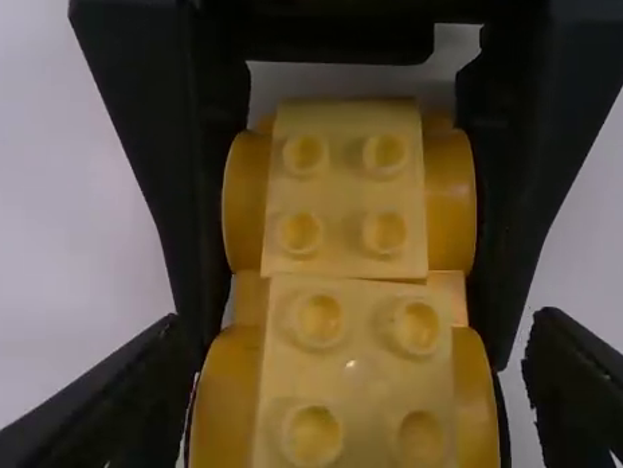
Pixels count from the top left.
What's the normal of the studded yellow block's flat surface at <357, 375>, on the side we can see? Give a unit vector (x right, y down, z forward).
x=-0.04, y=-0.37, z=-0.93
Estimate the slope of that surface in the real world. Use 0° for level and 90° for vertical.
7°.
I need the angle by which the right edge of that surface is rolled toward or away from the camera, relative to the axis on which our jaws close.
3° away.
